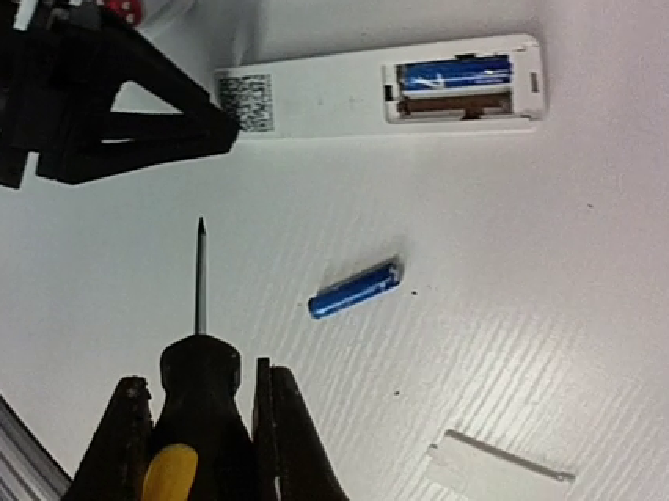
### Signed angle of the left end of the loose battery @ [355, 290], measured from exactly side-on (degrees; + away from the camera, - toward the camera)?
21

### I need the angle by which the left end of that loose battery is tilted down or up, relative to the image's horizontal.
23° down.

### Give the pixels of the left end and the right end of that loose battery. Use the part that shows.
[309, 309] and [400, 270]

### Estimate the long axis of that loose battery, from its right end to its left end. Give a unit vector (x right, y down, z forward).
[-0.85, 0.39, 0.36]

